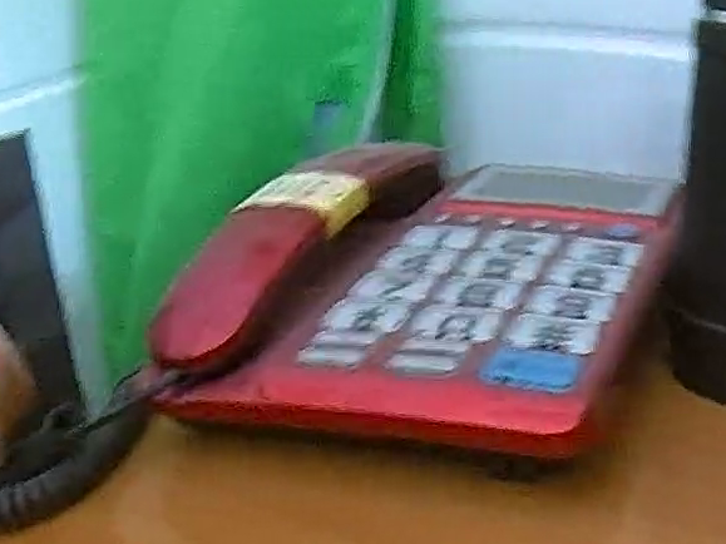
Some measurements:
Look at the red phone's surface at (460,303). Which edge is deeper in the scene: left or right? The left edge.
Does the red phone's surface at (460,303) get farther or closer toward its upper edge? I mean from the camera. Farther.
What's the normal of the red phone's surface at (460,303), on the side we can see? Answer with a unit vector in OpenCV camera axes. (-0.14, -0.89, -0.44)
